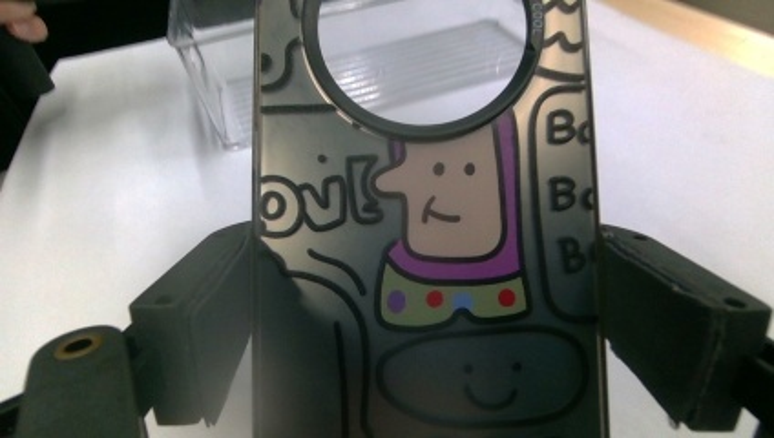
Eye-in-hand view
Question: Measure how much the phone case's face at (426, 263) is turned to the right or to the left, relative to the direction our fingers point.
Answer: 3 degrees to the left.

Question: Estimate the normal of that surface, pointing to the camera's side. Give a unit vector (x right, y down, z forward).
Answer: x=-0.04, y=-0.07, z=-1.00

